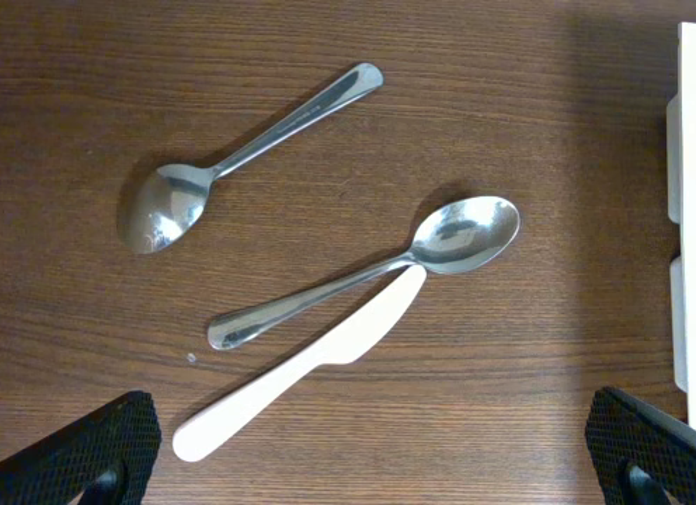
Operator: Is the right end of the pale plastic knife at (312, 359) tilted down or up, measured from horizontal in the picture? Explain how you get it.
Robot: Ends: right (431, 280); left (174, 450)
Result: up
